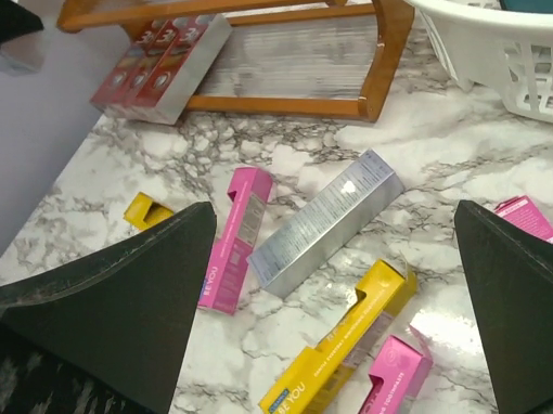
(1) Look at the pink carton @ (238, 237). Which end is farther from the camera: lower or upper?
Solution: Upper.
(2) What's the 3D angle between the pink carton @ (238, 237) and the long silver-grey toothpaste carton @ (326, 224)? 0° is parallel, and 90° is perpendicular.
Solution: 43 degrees.
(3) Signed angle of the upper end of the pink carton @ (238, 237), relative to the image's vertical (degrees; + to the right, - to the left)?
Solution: 17
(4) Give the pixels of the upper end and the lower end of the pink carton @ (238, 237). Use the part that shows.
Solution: (259, 168) and (215, 311)
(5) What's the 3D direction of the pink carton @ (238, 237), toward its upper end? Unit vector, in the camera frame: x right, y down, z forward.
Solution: [0.24, -0.91, 0.34]
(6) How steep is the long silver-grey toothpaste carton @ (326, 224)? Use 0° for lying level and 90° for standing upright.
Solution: 2 degrees.
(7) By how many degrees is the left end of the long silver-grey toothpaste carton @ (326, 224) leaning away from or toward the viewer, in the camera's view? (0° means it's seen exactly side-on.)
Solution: 3 degrees away.
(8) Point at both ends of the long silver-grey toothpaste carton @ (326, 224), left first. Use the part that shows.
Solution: (259, 283) and (390, 168)
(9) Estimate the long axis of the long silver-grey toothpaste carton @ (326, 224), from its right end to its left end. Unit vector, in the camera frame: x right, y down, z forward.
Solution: [-0.75, 0.65, 0.12]
